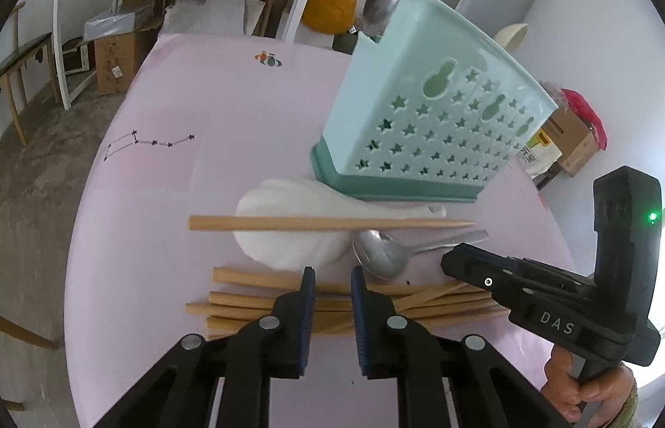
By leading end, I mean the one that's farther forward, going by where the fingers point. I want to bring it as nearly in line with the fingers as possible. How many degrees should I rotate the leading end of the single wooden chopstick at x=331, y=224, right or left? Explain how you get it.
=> Ends: right x=474, y=222; left x=187, y=223
Axis, left to right (right, down, forward): (0.90, 0.02, 0.43)
Fingers: (0.00, -0.27, 0.96)
Result: turn it left by 66°
